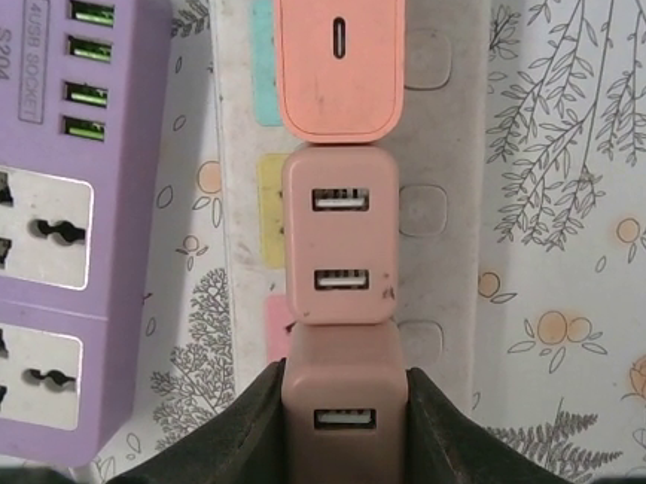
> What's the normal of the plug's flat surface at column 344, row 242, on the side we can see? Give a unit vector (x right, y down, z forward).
x=-0.05, y=0.13, z=-0.99
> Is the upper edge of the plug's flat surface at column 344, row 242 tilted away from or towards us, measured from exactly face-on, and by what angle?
8° towards us.
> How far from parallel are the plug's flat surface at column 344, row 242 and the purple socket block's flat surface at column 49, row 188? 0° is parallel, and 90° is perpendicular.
2°.
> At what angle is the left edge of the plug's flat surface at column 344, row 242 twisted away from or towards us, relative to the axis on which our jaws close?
0°.
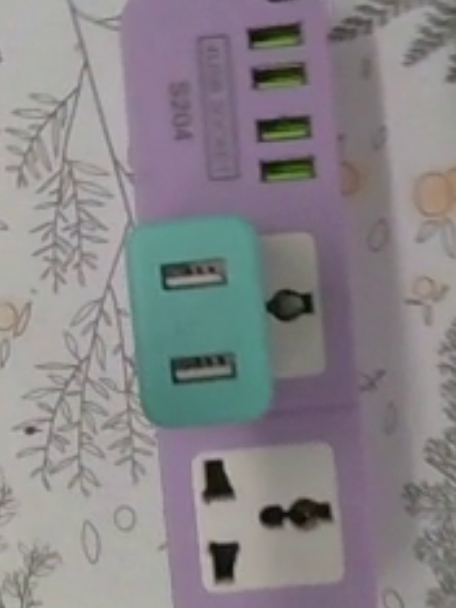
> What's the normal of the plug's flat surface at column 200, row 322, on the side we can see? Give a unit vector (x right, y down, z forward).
x=0.02, y=0.02, z=-1.00
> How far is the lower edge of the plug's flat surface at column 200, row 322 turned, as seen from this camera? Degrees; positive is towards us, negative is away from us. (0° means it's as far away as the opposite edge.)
-2
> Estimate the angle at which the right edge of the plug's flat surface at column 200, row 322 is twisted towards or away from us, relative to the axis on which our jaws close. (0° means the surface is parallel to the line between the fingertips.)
1° away from us.
